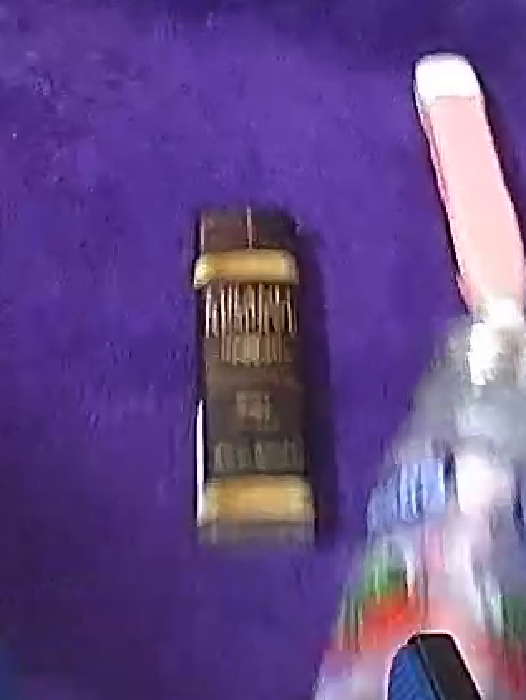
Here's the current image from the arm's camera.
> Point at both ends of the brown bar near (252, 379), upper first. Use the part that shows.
(237, 210) and (265, 549)
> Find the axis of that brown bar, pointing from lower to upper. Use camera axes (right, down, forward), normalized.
(-0.08, -0.85, 0.52)
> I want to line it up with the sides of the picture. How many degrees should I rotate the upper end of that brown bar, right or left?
turn it right by 5 degrees
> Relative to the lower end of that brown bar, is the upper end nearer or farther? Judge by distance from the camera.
farther
